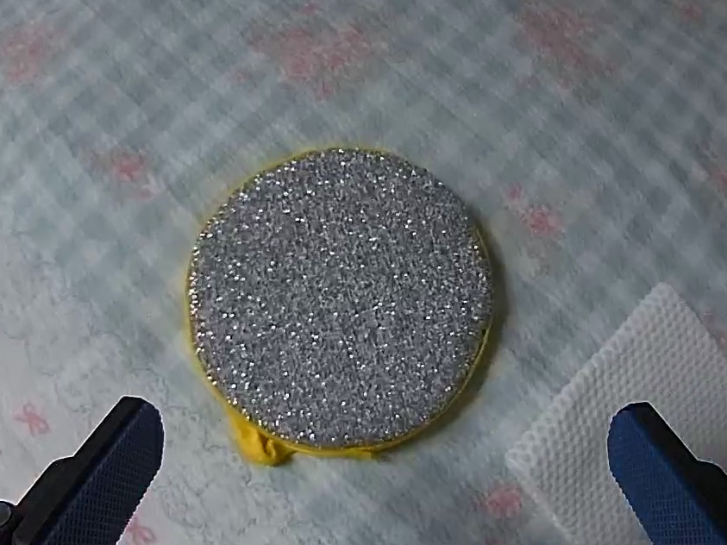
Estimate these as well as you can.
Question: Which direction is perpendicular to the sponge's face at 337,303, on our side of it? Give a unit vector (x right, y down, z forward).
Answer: x=0.00, y=-0.20, z=-0.98

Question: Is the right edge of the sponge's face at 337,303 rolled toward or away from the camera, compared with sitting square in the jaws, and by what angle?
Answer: 2 deg away from the camera

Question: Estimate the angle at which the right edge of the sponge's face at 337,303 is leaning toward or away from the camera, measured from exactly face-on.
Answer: 3 deg toward the camera

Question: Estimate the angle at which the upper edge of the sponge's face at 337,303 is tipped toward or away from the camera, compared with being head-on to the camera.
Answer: 8 deg away from the camera

